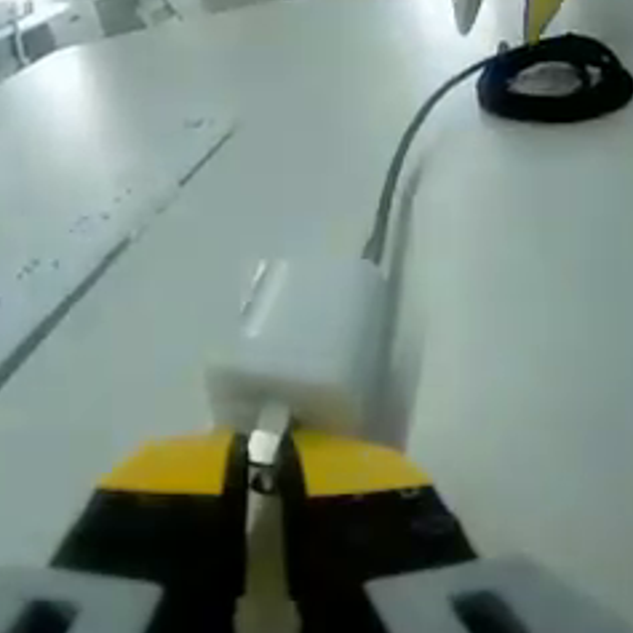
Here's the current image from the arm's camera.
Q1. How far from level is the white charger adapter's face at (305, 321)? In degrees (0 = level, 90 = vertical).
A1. 14°.

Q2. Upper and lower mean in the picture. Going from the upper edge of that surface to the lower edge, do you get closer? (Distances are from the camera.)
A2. Yes.

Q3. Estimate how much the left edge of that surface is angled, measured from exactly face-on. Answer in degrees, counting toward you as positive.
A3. 2

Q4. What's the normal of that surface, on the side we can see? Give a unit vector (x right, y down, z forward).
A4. [0.03, -0.69, -0.72]

